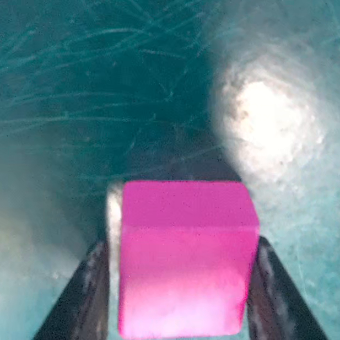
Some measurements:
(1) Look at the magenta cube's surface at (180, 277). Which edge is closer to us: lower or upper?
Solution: upper
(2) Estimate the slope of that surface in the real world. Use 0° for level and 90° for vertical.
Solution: 2°
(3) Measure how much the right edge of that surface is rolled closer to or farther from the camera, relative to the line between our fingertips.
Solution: 3° farther
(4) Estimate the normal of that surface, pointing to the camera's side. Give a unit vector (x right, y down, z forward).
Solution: (0.04, 0.62, -0.79)
